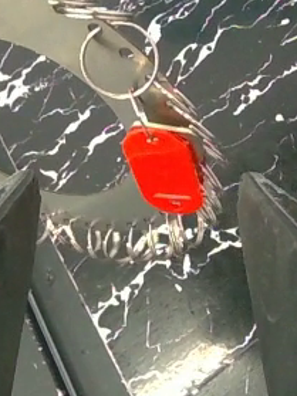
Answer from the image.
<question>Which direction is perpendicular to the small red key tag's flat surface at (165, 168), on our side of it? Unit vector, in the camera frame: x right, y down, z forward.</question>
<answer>[-0.22, 0.77, -0.60]</answer>
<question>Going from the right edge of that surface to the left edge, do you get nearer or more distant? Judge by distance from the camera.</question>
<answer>more distant</answer>
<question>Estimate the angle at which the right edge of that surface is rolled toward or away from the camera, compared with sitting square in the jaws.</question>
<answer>toward by 13°</answer>
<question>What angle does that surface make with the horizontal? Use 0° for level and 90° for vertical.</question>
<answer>73°</answer>
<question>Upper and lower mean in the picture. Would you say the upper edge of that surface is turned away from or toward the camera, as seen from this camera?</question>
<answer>toward</answer>
